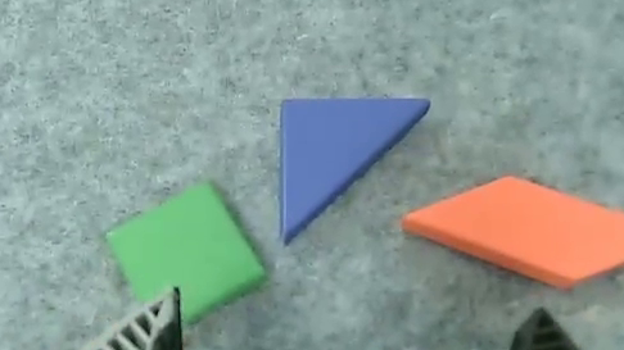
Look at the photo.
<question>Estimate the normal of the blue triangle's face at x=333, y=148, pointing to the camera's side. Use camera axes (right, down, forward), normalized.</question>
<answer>[0.07, -0.49, -0.87]</answer>
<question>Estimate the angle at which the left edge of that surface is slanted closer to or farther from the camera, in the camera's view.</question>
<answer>closer to the camera by 7°</answer>
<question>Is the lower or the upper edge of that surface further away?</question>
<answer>the upper edge</answer>
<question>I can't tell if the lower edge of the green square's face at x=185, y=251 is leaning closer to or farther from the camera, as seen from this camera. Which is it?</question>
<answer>closer to the camera</answer>
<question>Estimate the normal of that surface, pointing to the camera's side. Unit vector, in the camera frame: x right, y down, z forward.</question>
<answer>[0.05, -0.45, -0.89]</answer>
